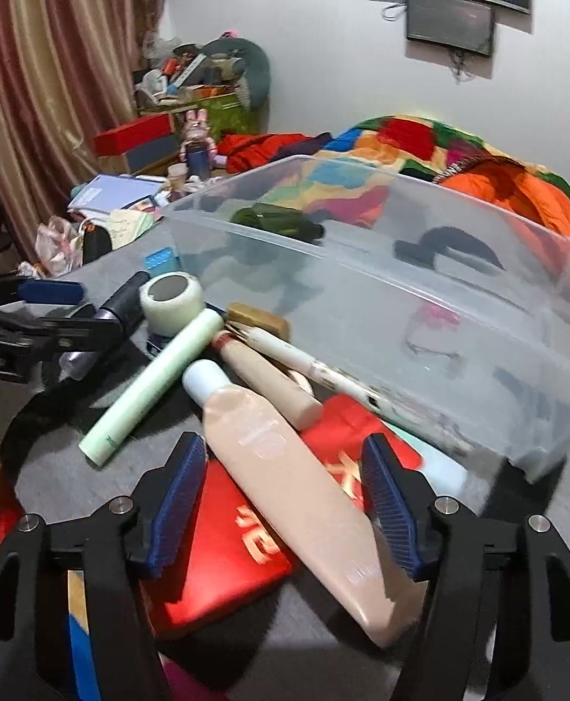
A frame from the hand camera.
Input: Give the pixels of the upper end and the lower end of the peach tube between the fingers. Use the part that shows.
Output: x=219, y=388 and x=410, y=630
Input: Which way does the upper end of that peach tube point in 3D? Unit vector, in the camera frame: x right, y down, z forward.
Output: (-0.54, -0.53, 0.65)
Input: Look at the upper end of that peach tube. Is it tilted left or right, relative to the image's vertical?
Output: Left.
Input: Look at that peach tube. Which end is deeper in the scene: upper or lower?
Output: Upper.
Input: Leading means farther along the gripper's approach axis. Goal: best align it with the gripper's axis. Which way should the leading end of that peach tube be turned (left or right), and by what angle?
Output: Turn it right by 35 deg.
